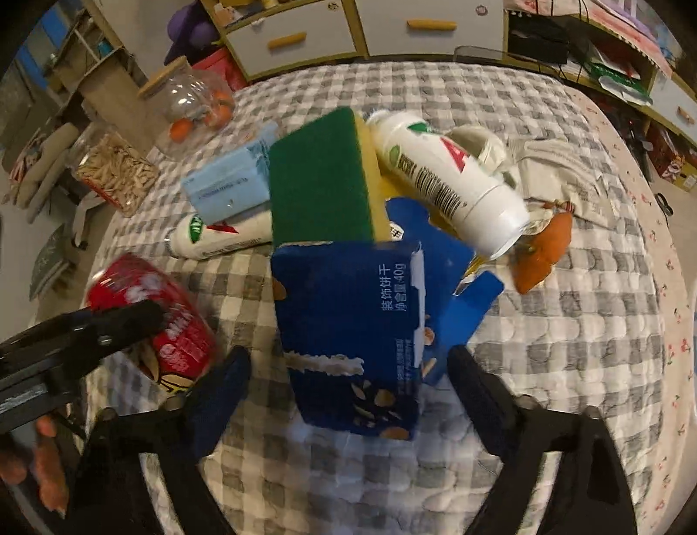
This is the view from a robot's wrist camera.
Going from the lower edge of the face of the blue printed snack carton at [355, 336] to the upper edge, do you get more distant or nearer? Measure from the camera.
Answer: nearer
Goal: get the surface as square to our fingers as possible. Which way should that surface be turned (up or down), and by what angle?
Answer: turn it 2° up
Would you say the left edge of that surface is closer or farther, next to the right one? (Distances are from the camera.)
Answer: farther
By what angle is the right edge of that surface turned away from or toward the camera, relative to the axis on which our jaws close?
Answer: 19° toward the camera
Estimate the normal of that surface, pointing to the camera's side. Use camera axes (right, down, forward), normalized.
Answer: (-0.33, 0.25, -0.91)
